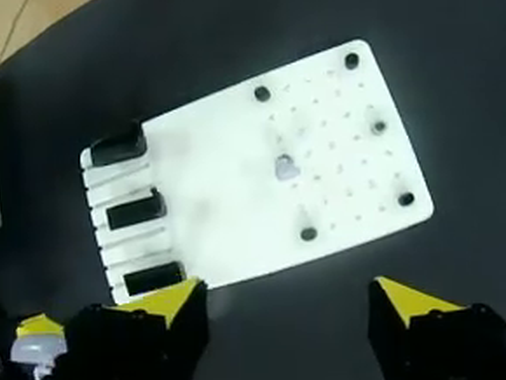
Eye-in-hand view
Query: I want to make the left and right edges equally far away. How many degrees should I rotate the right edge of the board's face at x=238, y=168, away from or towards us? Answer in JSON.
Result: {"turn": "away", "degrees": 17}
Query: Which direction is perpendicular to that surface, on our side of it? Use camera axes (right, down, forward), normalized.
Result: x=-0.26, y=-0.05, z=-0.96
